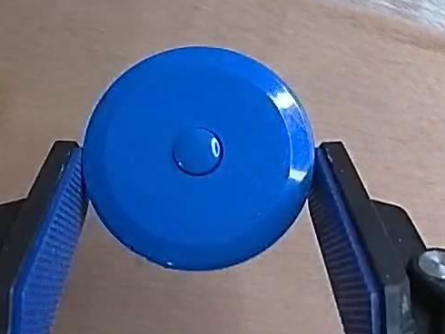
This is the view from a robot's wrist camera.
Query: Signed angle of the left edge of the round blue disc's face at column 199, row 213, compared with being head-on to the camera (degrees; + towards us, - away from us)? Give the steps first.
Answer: Normal (right, down, forward): (-0.04, -0.05, -1.00)
Result: -5
